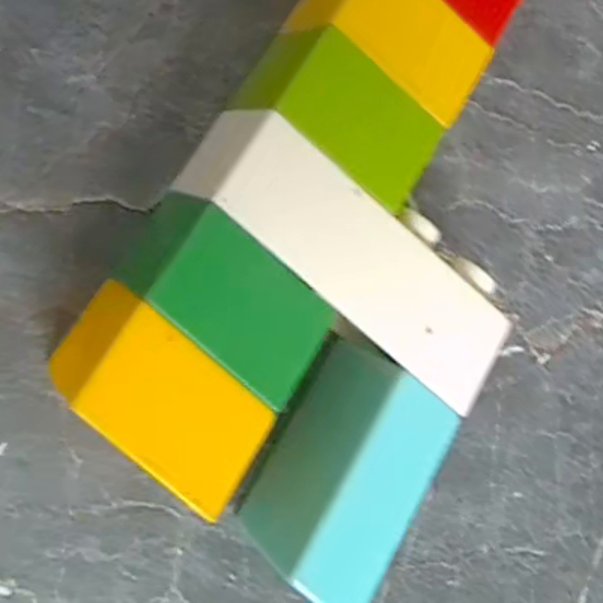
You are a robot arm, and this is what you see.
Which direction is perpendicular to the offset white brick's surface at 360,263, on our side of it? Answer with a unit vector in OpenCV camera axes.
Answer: (0.37, 0.13, -0.92)
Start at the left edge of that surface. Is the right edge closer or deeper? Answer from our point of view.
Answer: deeper
